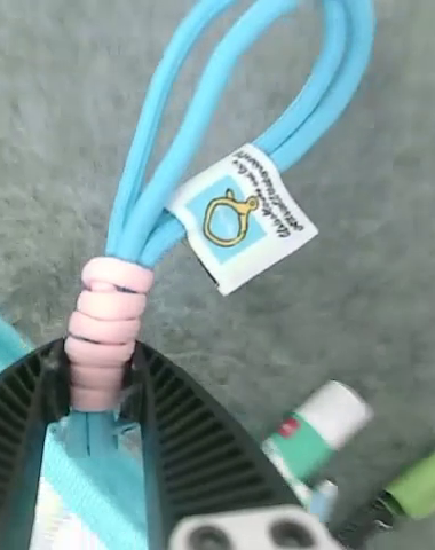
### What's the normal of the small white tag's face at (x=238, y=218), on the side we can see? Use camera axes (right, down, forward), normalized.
[0.04, 0.01, -1.00]

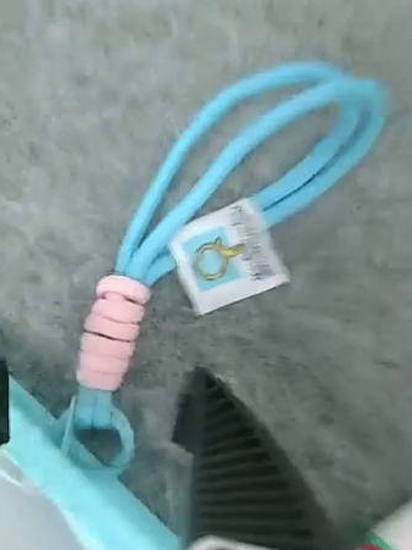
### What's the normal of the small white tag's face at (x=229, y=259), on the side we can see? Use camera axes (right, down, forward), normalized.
[0.30, -0.08, -0.95]

